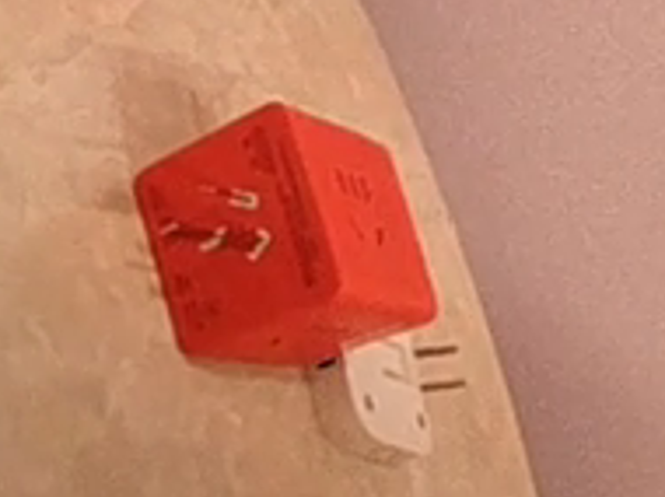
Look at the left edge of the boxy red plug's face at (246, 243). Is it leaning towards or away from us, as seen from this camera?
away
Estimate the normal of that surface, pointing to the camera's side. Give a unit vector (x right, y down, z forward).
[-0.53, -0.06, -0.85]
